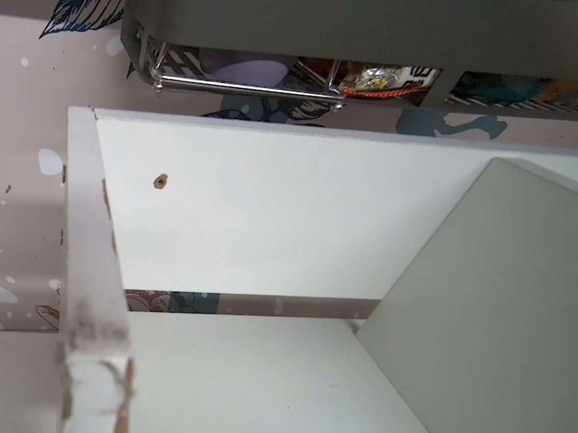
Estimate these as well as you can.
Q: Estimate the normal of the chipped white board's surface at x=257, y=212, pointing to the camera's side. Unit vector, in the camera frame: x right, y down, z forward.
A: [0.45, 0.50, -0.73]
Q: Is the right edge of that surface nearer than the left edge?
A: no
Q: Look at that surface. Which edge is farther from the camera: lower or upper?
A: lower
